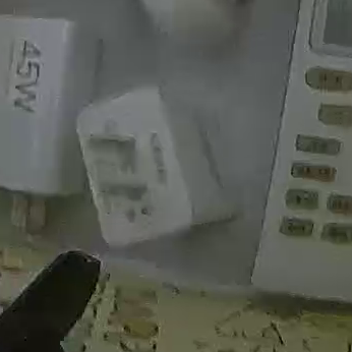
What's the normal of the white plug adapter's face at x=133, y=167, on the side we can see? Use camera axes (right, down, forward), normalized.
x=-0.31, y=0.02, z=-0.95

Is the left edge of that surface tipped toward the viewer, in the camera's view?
No.

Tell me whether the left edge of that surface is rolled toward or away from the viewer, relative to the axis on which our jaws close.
Away.

